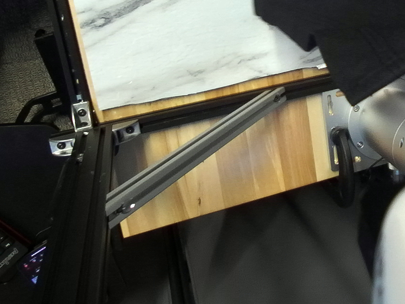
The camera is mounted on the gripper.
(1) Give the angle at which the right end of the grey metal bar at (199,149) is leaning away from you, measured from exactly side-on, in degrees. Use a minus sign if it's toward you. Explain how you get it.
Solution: Ends: right (284,89); left (102,216)
Axis, left to right (right, down, forward): (0.60, -0.42, 0.68)
Result: 45
